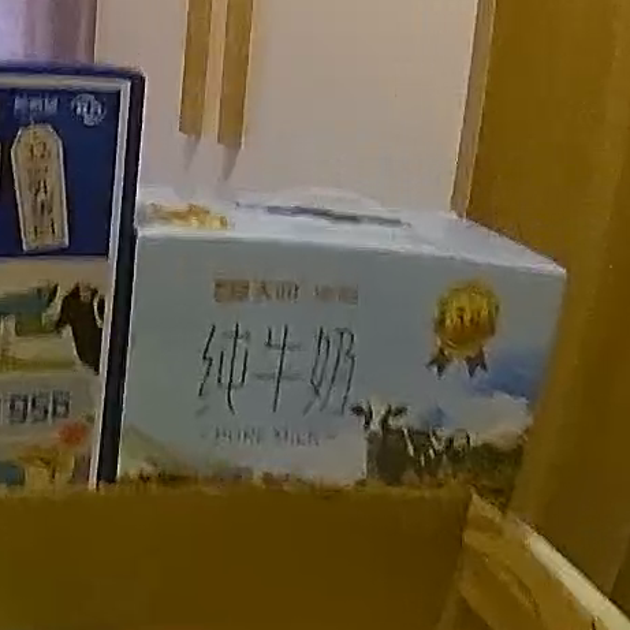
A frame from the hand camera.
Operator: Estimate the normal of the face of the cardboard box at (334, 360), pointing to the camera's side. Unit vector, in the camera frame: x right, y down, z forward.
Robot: x=0.45, y=0.29, z=-0.84
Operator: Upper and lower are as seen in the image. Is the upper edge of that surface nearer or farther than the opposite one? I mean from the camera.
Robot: Nearer
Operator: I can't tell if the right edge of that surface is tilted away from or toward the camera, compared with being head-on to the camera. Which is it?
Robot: Away
